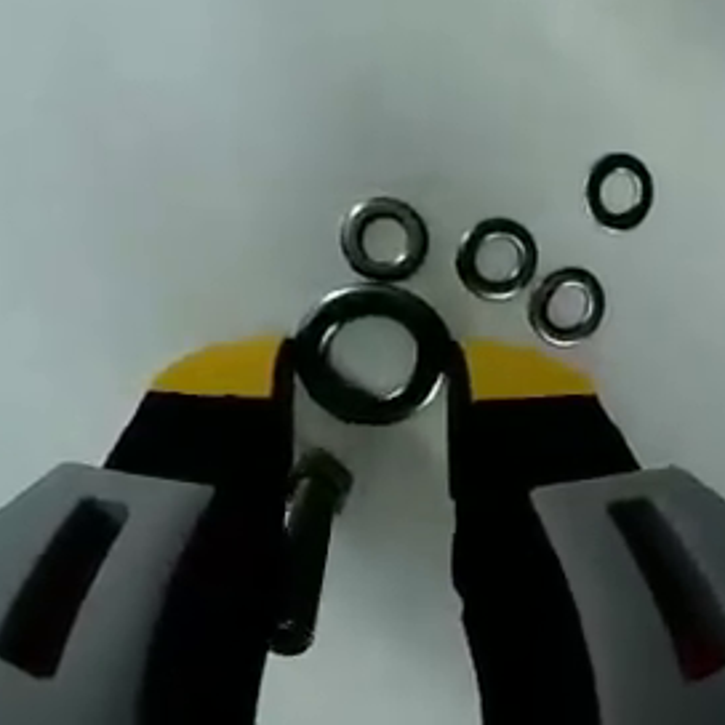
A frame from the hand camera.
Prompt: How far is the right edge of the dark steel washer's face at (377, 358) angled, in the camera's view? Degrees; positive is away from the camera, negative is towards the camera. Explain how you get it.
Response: Normal (right, down, forward): (-0.03, 0.30, -0.95)
Result: 0

